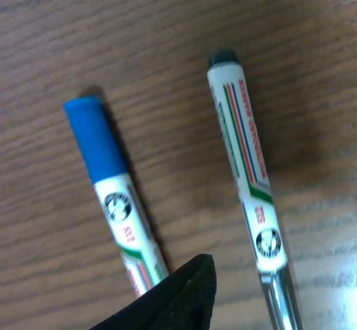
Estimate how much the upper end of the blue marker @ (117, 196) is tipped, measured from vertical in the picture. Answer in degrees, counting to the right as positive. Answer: -21
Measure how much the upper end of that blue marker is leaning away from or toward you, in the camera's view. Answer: 3 deg away
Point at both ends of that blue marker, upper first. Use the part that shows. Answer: (80, 97) and (153, 288)
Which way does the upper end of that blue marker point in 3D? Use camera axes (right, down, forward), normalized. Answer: x=-0.33, y=-0.94, z=0.09
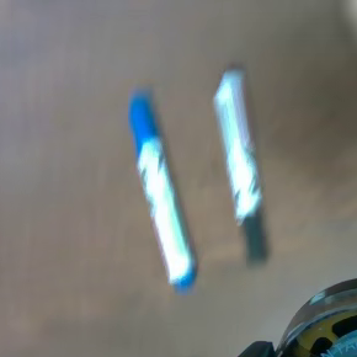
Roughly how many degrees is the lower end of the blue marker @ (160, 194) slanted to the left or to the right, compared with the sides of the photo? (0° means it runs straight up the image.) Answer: 15 deg right
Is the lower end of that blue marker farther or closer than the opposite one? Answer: closer
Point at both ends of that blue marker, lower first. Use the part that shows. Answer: (185, 289) and (134, 92)
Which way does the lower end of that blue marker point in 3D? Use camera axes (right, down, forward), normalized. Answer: x=0.21, y=0.91, z=-0.37
